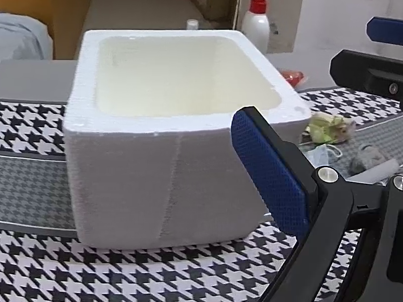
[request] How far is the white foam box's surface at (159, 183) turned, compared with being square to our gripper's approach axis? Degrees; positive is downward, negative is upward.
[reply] 4
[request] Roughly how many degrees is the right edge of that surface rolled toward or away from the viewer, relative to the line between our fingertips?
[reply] 2 deg toward
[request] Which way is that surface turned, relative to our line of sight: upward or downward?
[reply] Down
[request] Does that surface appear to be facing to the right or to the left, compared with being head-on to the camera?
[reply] Right
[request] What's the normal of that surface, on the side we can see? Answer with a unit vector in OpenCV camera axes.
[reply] [0.24, 0.69, -0.68]
